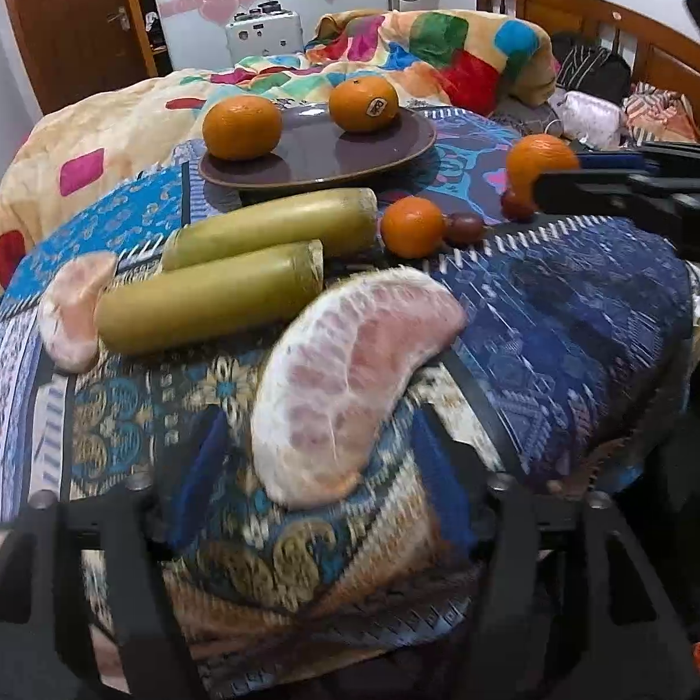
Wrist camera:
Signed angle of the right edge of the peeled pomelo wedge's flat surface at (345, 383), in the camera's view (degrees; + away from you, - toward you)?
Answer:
16
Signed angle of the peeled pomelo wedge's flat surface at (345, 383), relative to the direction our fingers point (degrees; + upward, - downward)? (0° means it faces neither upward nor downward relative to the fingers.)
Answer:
41
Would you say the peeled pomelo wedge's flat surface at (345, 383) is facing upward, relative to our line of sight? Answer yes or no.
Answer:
yes
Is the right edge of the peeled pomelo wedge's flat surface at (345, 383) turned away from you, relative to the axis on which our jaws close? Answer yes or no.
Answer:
yes
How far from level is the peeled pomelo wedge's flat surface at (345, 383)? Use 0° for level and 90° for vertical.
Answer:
24°
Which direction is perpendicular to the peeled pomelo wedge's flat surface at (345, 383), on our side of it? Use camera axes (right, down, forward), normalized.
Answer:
x=0.28, y=-0.34, z=-0.90
